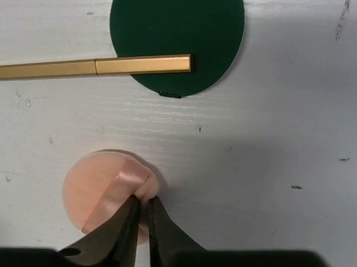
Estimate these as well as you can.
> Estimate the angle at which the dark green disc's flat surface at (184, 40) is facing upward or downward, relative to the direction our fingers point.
Up by 24°.
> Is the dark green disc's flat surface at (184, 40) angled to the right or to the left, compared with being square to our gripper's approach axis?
Left.
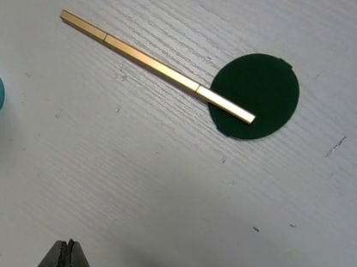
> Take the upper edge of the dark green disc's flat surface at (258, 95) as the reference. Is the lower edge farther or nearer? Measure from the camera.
Nearer.
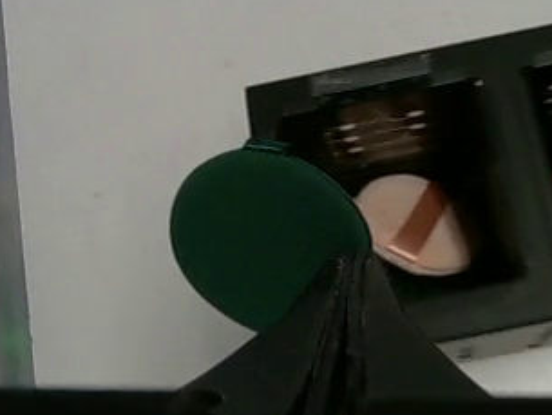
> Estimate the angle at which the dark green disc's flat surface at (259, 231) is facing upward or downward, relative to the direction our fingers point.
Up by 34°.
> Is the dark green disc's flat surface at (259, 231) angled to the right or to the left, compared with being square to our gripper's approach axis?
Left.
